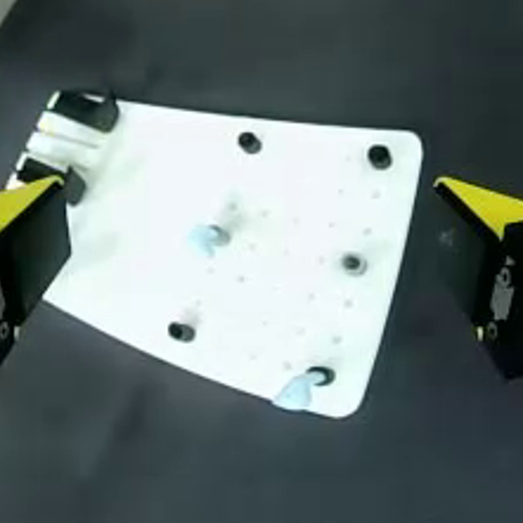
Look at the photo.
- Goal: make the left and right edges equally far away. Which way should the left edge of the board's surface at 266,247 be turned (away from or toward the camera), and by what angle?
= turn it toward the camera by 21 degrees
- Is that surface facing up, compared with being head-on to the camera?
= yep
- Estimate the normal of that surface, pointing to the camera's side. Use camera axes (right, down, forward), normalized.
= (-0.36, -0.23, -0.90)
